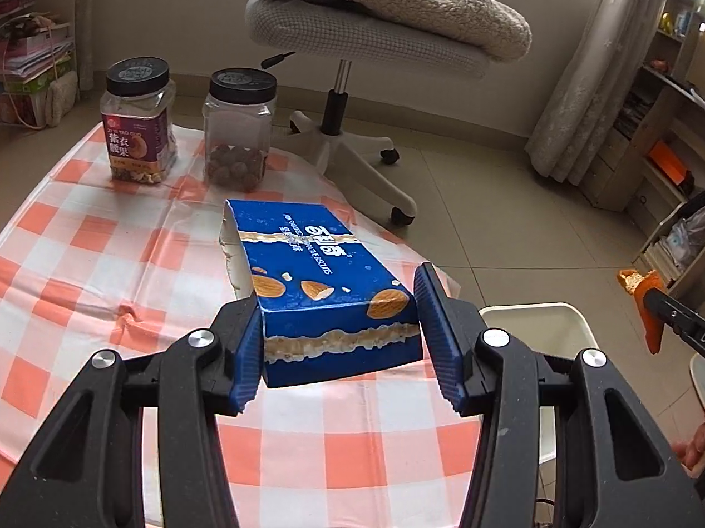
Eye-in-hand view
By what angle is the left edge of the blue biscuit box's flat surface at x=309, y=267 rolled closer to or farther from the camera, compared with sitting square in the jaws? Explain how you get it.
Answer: Normal (right, down, forward): [0.16, -0.85, -0.51]
Line between the fingertips: [1.00, 0.00, 0.02]
Result: Closer to the camera by 8 degrees
